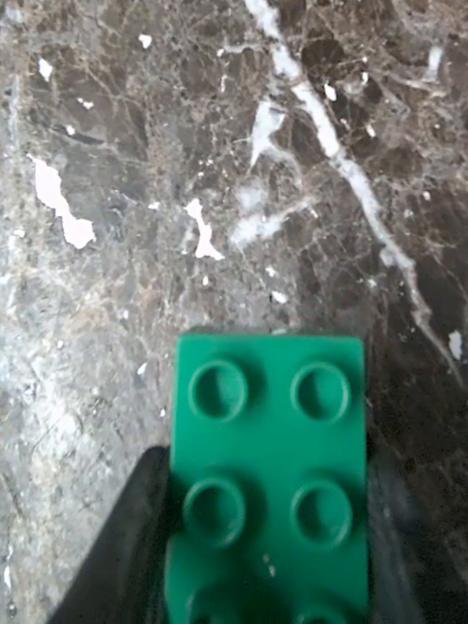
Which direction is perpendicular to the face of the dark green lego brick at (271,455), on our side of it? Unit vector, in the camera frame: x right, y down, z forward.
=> [-0.09, -0.03, -1.00]
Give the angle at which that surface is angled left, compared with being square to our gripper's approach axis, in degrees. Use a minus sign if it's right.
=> 3
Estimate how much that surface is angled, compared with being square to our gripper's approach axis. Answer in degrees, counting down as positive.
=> -43
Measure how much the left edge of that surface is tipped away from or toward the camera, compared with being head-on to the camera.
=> Away from the camera by 1 degree
